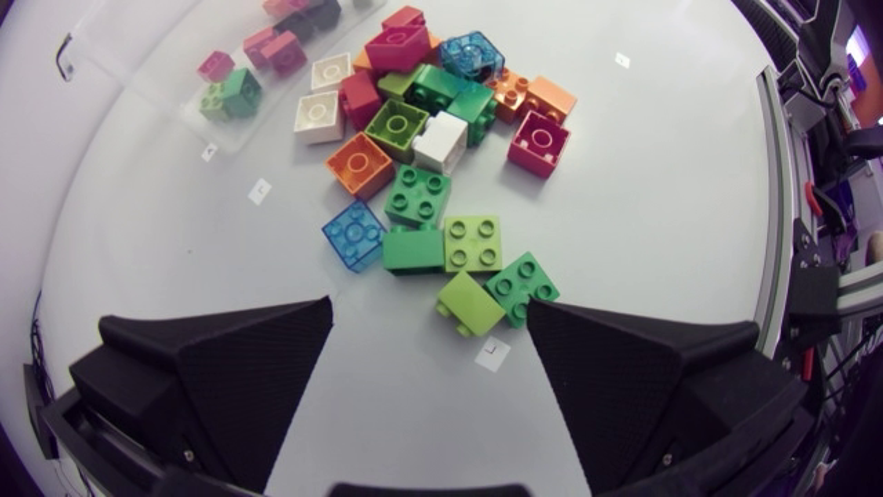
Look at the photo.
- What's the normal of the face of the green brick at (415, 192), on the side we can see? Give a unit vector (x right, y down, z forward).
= x=0.00, y=-0.19, z=-0.98
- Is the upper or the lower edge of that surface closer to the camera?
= Lower.
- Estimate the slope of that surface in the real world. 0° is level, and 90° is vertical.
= 2°.
